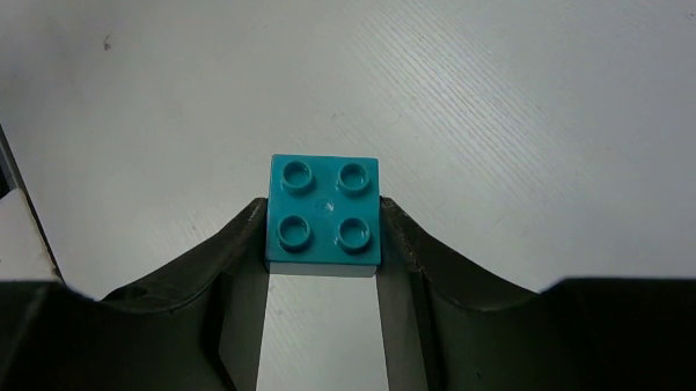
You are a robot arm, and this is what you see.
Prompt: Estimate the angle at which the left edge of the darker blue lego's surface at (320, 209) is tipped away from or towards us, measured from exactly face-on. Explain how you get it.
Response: Normal (right, down, forward): (0.10, -0.35, -0.93)
Result: 3° towards us

